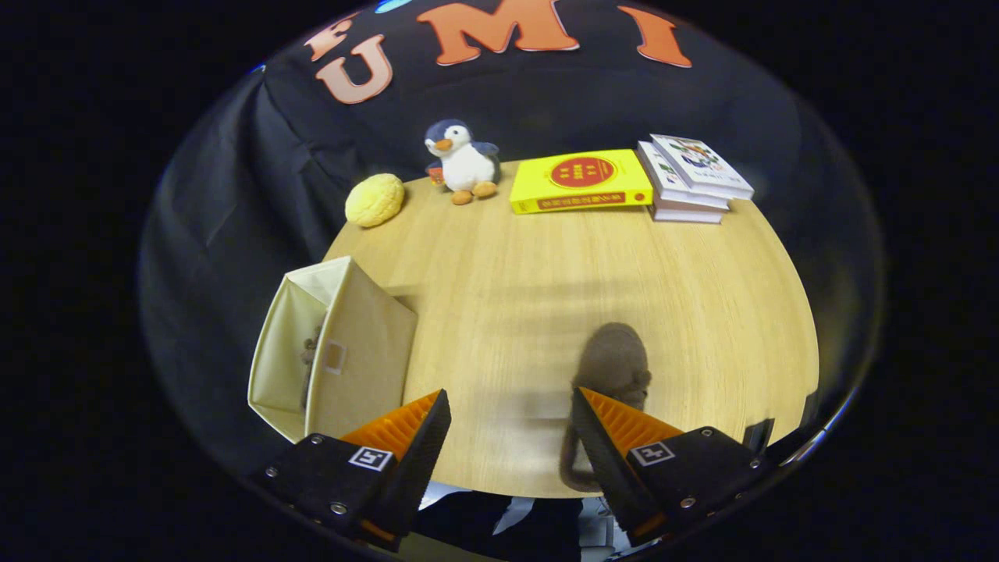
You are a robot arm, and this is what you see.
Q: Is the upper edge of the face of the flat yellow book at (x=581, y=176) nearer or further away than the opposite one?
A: Further away.
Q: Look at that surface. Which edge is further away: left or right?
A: Left.
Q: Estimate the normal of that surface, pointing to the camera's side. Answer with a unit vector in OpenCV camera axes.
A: (-0.38, -0.51, -0.77)
